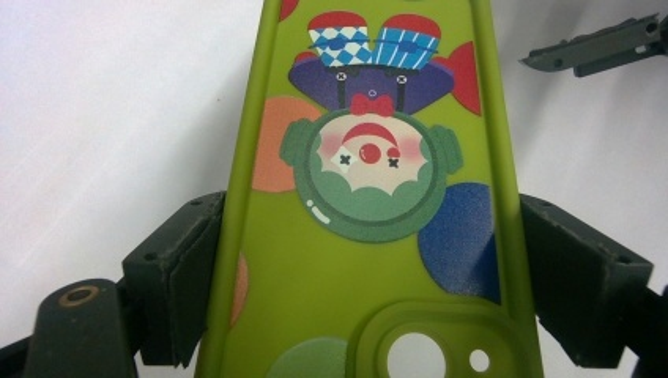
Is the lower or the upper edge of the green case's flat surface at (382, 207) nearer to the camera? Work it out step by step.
Normal (right, down, forward): x=-0.02, y=-0.29, z=-0.96
Result: The lower edge.
